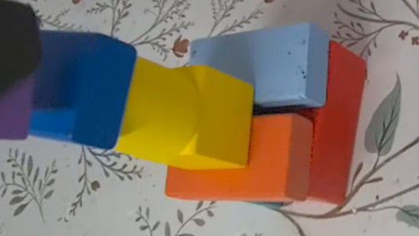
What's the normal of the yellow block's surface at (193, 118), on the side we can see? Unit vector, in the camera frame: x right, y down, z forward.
x=0.72, y=-0.03, z=-0.69
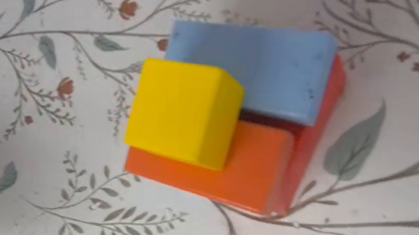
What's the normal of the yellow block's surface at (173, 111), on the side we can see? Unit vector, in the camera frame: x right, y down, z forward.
x=-0.33, y=-0.21, z=-0.92
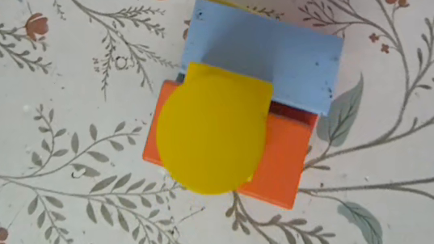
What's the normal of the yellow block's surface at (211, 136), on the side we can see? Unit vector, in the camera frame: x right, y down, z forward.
x=-0.12, y=0.09, z=-0.99
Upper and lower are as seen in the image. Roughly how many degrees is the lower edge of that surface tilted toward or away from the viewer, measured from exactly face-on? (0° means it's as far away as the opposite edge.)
Away by 6°.
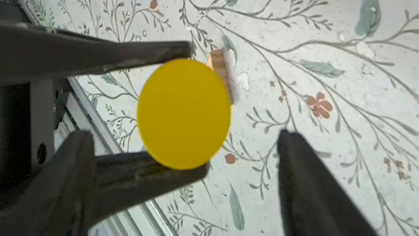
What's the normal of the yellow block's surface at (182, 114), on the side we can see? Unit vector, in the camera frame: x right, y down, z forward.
x=0.13, y=0.17, z=-0.98
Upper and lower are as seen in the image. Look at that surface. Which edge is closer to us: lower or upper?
Upper.
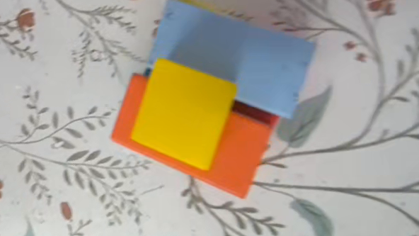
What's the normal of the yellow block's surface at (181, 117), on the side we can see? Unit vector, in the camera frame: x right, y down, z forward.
x=-0.06, y=0.06, z=-1.00
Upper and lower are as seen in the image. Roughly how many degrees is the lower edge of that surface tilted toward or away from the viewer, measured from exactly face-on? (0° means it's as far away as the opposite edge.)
Away by 3°.
